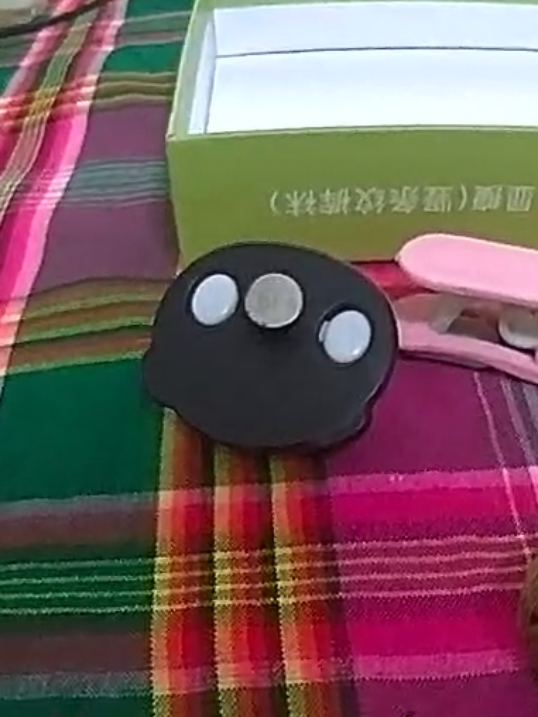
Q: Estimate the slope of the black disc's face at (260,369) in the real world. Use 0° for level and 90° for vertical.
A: 32 degrees.
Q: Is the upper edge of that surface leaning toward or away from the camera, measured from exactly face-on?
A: Away.
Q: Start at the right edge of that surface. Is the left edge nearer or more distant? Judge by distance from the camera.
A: More distant.
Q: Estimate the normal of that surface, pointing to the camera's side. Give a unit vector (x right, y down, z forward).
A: [-0.19, -0.31, -0.93]
